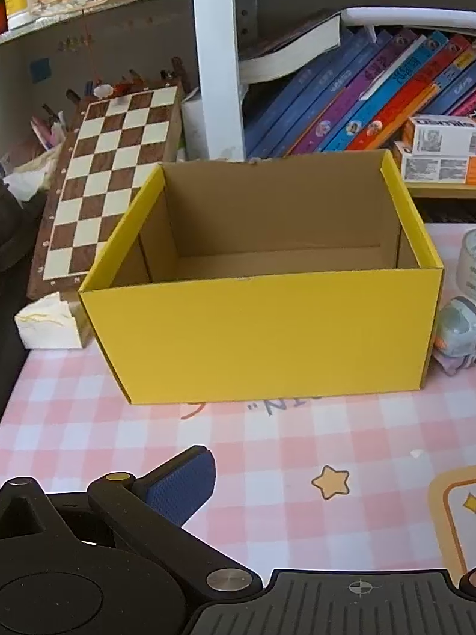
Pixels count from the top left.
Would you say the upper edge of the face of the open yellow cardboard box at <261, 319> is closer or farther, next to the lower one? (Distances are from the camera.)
closer
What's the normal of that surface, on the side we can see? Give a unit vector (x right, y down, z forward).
(-0.09, 0.66, -0.75)
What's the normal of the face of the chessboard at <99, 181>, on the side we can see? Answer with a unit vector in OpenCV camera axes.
(-0.17, -0.33, -0.93)
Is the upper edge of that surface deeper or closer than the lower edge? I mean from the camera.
deeper
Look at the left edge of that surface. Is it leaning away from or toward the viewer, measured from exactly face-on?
away
